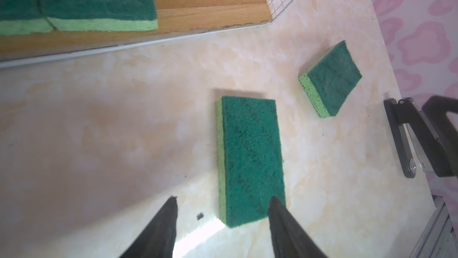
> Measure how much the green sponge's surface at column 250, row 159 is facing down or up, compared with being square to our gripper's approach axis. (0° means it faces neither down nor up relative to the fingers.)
up by 36°
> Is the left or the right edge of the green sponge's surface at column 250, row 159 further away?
right
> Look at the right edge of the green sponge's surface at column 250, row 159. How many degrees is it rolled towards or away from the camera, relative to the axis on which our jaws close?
away by 24°
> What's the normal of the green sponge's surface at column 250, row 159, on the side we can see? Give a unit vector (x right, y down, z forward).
[0.45, -0.08, -0.89]
